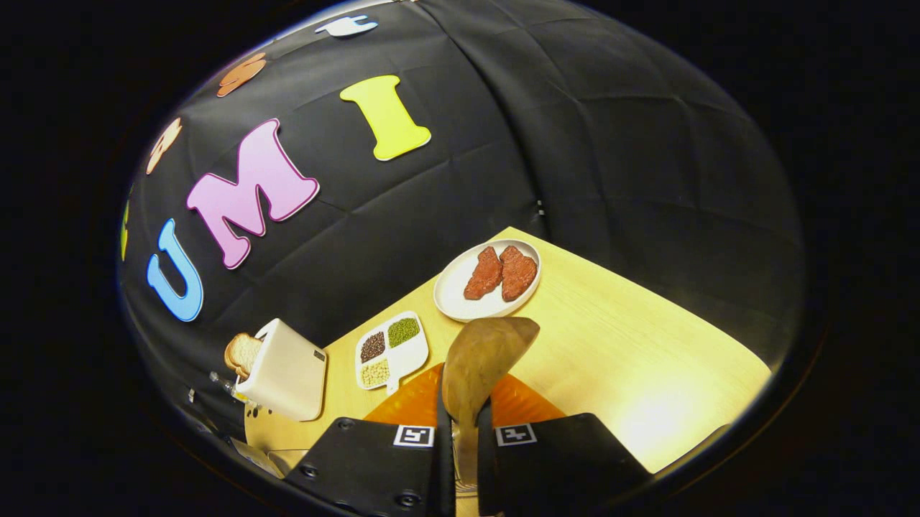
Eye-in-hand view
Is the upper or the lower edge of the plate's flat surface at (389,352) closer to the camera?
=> The lower edge.
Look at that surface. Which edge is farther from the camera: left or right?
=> The left edge.
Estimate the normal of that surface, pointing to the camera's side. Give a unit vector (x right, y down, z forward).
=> [-0.46, -0.74, -0.49]
